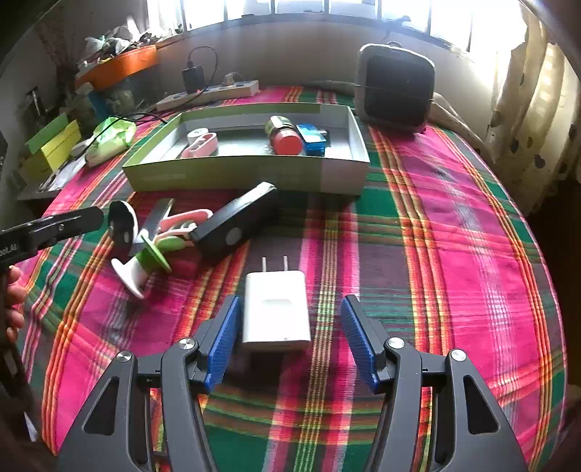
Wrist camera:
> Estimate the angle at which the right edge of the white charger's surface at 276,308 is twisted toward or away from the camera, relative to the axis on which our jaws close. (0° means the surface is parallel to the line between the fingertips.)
2 deg away from the camera
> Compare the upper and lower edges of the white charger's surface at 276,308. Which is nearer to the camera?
the lower edge
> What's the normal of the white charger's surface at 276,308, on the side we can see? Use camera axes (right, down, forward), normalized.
[0.04, -0.64, -0.77]
